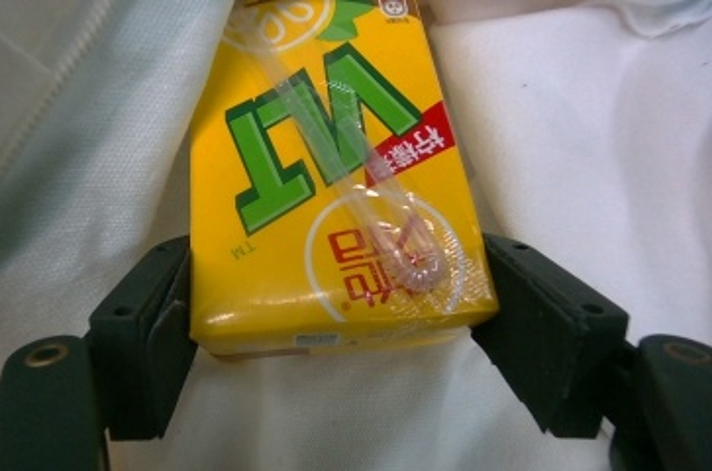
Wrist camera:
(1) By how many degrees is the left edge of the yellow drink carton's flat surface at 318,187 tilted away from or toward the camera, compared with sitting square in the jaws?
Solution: 0°
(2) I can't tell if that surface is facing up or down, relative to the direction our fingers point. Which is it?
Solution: up
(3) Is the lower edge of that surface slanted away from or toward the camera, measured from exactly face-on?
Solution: toward
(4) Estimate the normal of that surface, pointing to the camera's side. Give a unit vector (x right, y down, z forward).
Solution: [0.14, -0.34, -0.93]
